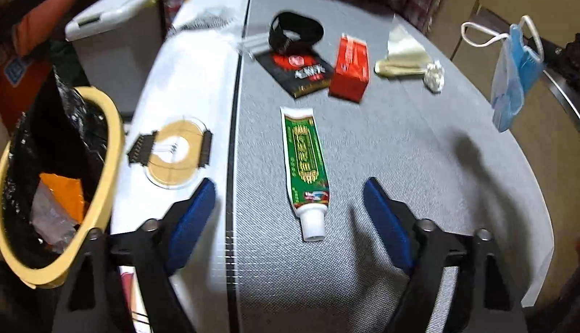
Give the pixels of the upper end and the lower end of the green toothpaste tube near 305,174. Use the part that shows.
296,106 and 314,241
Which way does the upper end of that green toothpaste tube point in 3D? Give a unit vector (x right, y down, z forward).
[-0.06, -0.79, 0.61]
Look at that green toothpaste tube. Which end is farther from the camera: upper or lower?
upper
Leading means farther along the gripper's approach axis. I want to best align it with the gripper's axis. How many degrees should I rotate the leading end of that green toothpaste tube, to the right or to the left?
turn it 4 degrees right
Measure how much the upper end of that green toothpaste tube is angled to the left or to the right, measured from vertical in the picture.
8 degrees left
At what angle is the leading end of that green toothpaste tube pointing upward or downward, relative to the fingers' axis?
25 degrees up
